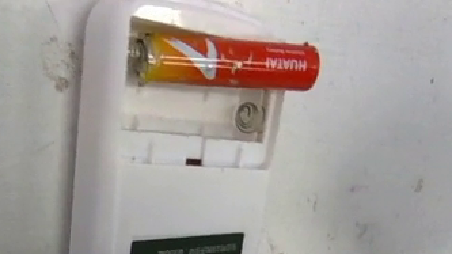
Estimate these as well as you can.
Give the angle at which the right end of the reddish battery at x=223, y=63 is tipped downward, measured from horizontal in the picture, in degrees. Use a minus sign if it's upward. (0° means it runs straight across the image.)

5

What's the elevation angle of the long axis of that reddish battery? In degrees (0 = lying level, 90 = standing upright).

12°

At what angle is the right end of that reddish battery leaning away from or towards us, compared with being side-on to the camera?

away from us by 32°

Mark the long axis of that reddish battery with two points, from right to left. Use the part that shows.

x=318, y=71 and x=130, y=55

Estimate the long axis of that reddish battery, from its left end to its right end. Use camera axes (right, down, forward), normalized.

x=0.85, y=0.04, z=0.53

